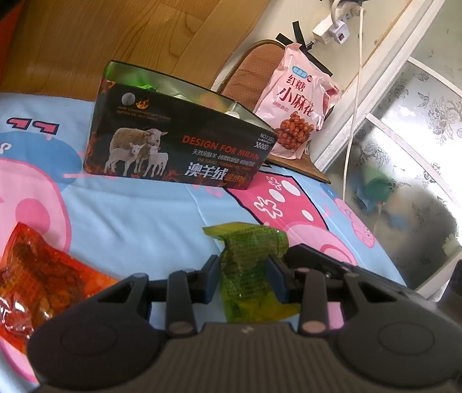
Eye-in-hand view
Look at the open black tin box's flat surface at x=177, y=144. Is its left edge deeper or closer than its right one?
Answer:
Closer
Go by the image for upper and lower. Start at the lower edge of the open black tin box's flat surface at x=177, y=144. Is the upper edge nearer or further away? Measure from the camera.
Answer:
Nearer
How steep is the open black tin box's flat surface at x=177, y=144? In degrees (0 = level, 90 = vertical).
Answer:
87°
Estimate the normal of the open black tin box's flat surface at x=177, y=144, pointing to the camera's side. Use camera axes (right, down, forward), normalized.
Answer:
x=0.45, y=0.64, z=-0.62
